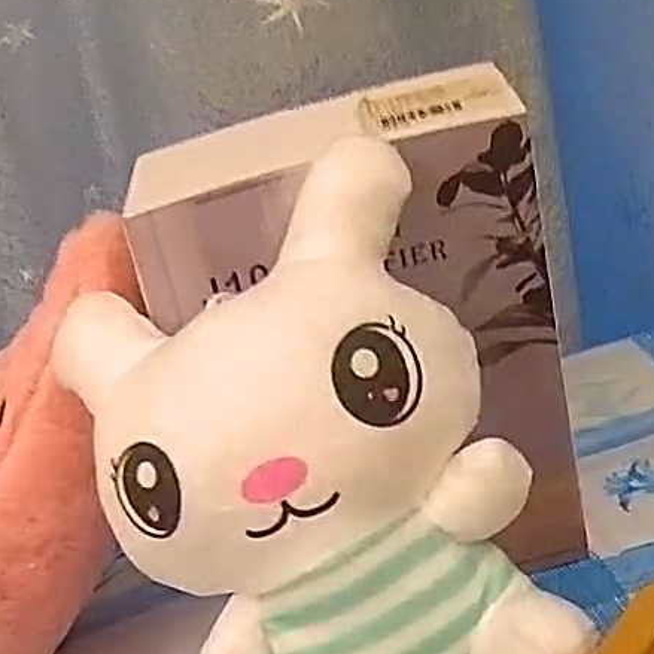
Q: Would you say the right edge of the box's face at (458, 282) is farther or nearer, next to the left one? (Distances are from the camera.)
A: farther
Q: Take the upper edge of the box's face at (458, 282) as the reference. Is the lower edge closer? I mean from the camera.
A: no
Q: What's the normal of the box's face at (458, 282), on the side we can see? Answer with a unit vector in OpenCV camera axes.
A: x=0.08, y=0.31, z=-0.95
